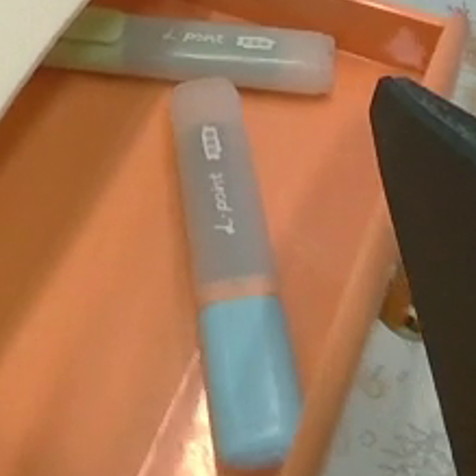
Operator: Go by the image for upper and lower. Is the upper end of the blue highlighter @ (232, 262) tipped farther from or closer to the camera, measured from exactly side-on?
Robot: farther
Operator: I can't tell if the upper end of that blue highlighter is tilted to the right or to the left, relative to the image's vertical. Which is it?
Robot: left
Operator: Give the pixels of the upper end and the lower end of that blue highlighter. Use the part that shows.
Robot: (205, 79) and (263, 470)
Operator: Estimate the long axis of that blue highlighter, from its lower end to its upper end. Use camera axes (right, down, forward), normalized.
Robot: x=-0.13, y=-0.86, z=0.48
